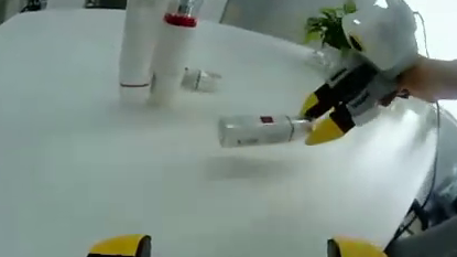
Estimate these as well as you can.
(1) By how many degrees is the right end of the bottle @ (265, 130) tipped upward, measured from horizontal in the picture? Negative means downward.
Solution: 4
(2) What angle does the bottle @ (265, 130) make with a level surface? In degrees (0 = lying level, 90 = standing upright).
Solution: 10 degrees.
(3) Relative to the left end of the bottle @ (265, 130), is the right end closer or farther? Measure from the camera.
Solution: Farther.
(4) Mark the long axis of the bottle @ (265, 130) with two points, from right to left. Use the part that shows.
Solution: (312, 127) and (219, 133)
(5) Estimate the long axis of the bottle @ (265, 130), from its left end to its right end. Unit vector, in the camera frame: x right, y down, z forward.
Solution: [0.96, -0.06, 0.28]
